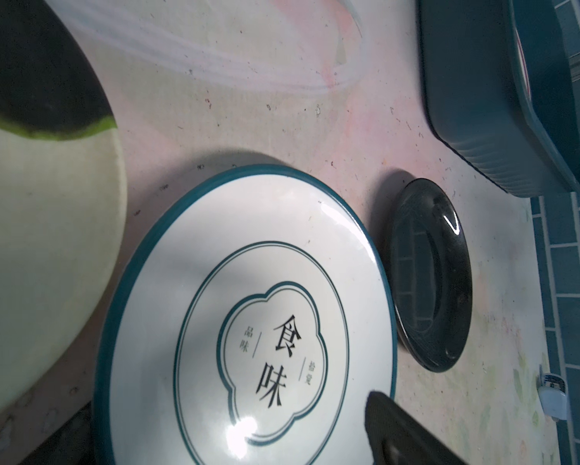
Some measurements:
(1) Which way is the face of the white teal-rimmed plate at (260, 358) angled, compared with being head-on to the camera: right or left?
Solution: Right
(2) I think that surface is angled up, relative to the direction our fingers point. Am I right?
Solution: Yes
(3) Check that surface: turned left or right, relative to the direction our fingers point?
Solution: Right
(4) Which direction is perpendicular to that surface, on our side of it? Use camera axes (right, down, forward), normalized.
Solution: [0.70, -0.12, -0.70]
